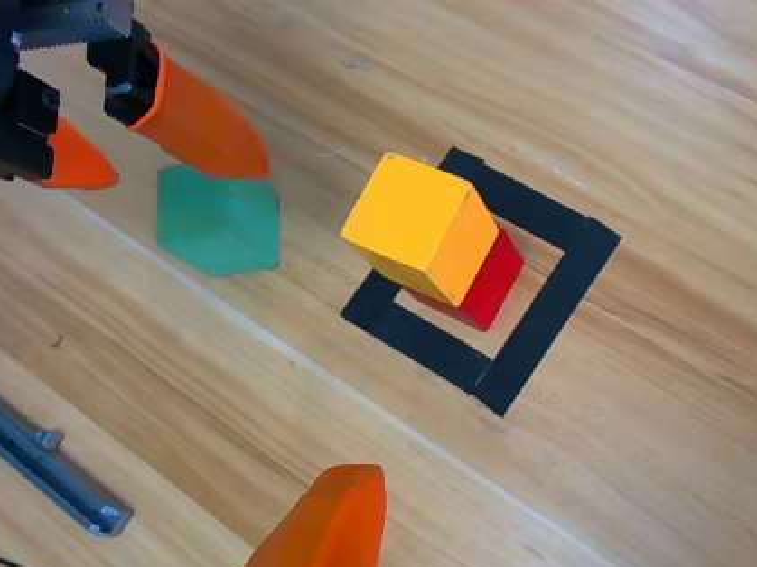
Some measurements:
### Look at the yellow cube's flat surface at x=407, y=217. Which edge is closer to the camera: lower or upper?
The lower edge

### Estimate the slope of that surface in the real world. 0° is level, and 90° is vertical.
1°

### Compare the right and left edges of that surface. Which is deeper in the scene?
The left edge

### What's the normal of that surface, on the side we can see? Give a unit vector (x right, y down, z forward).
[-0.40, -0.35, -0.85]

